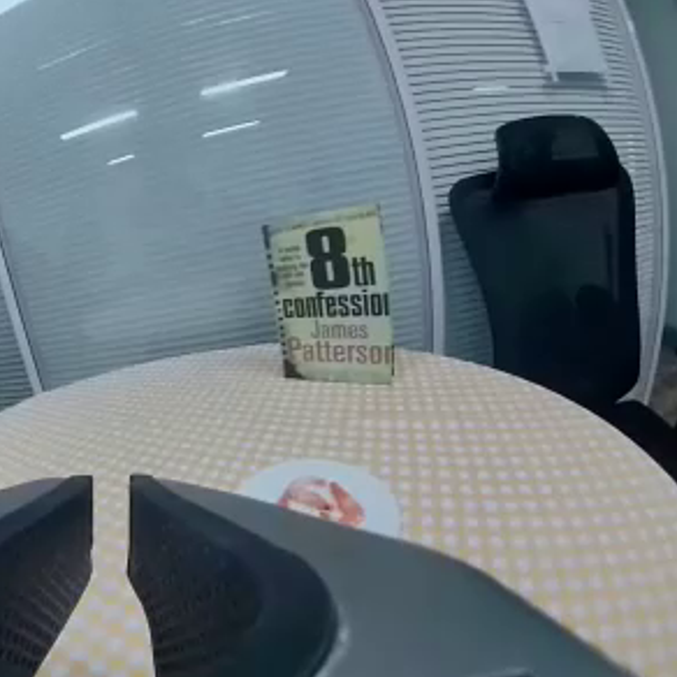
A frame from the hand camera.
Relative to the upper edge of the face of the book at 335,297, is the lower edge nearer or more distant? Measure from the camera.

More distant

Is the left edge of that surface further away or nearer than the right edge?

Further away

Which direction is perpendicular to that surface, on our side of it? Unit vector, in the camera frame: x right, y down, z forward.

[-0.23, 0.34, -0.91]

